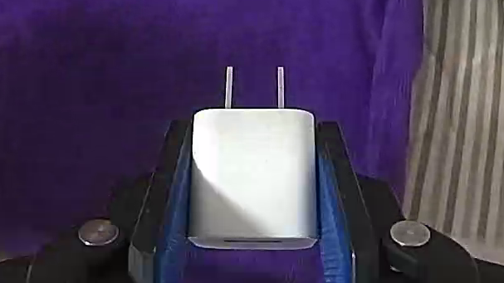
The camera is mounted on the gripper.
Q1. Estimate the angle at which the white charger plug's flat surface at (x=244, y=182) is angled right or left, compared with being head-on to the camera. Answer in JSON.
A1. {"direction": "left", "degrees": 7}

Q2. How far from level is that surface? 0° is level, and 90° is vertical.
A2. 10 degrees.

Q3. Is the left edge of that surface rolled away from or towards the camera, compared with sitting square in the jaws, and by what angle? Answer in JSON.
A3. {"direction": "away", "degrees": 6}

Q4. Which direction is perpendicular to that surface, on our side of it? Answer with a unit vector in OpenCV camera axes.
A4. (-0.11, -0.18, -0.98)

